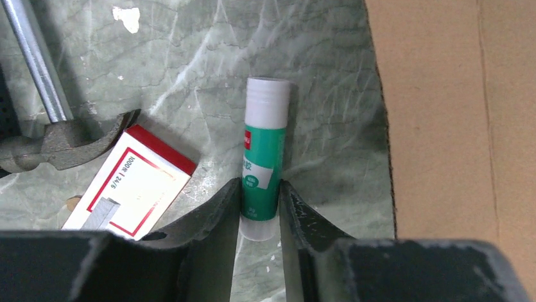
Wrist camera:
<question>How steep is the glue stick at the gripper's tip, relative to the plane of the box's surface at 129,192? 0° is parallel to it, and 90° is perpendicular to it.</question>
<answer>1°.</answer>
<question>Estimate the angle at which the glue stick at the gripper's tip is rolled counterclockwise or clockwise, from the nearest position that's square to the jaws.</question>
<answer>CW by 6°.</answer>
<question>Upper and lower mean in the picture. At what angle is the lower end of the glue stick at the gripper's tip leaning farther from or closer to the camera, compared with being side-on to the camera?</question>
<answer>Farther by 21°.</answer>
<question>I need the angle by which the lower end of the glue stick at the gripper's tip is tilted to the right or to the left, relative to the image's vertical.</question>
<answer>Left by 5°.</answer>
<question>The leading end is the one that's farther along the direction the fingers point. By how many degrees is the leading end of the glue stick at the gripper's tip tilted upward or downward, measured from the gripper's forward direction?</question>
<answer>Up by 57°.</answer>
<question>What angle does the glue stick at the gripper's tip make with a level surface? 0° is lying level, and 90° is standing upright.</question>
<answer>0°.</answer>
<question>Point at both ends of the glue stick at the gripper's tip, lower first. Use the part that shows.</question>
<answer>256,240 and 271,78</answer>
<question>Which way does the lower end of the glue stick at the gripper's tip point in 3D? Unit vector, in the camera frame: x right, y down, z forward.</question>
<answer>[-0.09, 0.95, 0.31]</answer>
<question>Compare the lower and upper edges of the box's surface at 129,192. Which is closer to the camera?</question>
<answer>Upper.</answer>
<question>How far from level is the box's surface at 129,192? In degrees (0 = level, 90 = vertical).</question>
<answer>0°.</answer>
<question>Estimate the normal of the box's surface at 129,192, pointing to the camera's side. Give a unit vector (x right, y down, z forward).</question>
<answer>[0.01, 0.32, -0.95]</answer>
